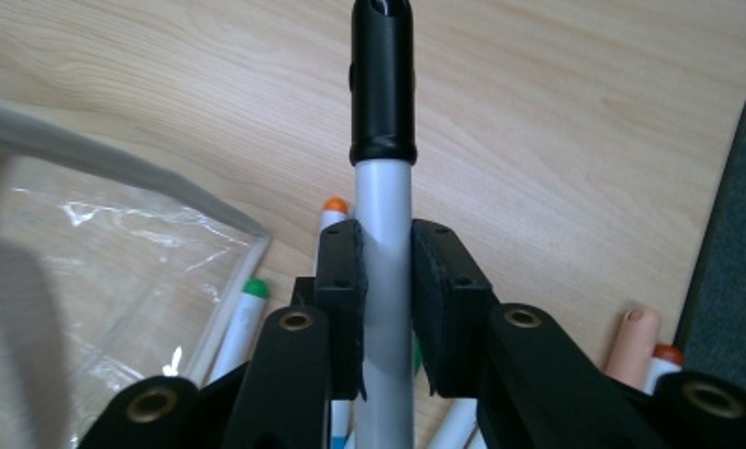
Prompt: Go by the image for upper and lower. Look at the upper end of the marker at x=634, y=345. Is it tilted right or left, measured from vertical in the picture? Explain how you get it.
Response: Ends: upper x=646, y=307; lower x=622, y=383
Result: Right.

